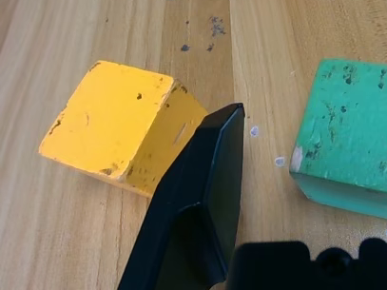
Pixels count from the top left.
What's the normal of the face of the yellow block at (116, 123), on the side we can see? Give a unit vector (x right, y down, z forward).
[-0.40, -0.36, -0.84]
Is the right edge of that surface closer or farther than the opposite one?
Closer.
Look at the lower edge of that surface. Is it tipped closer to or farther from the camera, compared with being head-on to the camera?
Closer to the camera.
